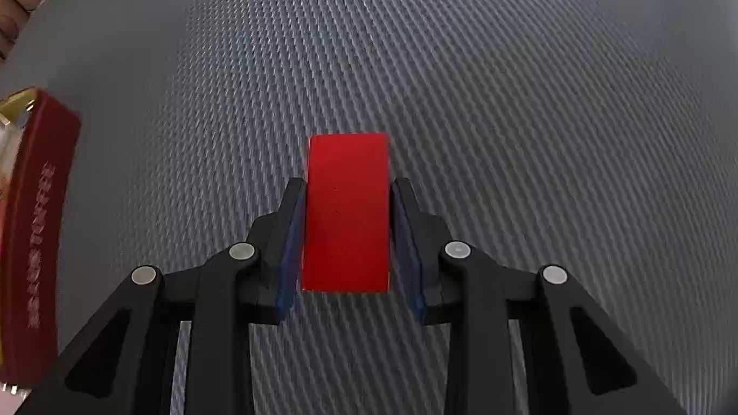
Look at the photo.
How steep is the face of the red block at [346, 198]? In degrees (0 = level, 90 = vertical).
8 degrees

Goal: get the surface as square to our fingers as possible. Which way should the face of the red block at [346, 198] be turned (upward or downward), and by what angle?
turn it down by 41 degrees

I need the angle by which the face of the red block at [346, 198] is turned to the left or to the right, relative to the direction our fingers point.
left by 6 degrees

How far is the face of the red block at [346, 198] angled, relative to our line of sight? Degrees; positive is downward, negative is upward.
-10

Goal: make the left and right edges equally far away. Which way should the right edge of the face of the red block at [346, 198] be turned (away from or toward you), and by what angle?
turn it away from me by 4 degrees

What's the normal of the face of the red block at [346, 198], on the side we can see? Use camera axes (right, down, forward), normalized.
x=-0.01, y=-0.14, z=-0.99

